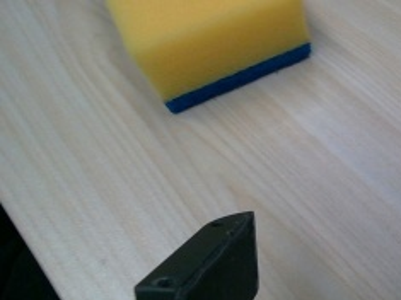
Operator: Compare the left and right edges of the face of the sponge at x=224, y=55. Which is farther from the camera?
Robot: right
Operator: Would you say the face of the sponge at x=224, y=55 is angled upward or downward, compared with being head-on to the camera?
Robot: down
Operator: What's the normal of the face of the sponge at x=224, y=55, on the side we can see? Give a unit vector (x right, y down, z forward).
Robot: [0.30, 0.68, -0.66]
